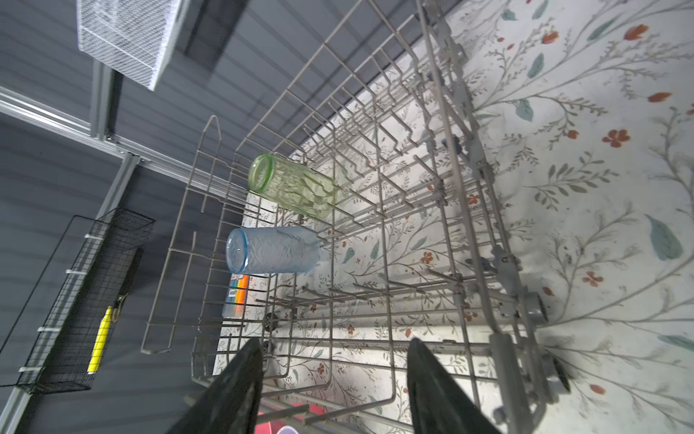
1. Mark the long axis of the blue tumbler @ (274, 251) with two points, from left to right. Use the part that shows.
(225, 251) and (319, 250)
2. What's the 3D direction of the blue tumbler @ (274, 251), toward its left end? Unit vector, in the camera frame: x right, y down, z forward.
(-0.72, -0.08, -0.69)
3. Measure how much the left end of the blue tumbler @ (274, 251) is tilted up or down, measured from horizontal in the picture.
Down by 1 degree.
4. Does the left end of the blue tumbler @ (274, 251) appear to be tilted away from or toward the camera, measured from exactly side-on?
Toward the camera.
